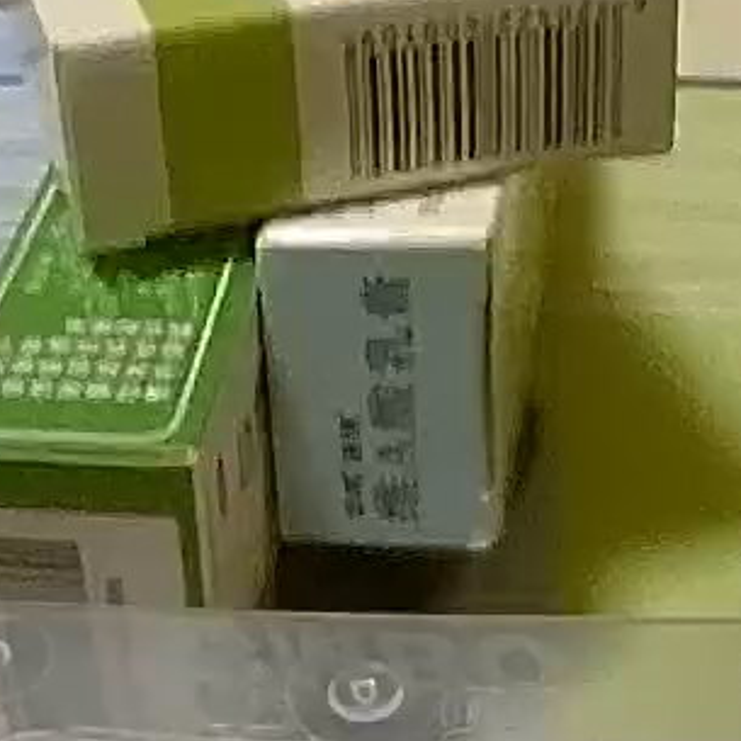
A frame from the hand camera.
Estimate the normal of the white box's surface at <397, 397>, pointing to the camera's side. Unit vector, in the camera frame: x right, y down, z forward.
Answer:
[-0.05, 0.42, -0.91]
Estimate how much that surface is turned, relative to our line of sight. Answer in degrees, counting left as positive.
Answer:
3
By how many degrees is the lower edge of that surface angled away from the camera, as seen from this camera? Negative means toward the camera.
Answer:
25
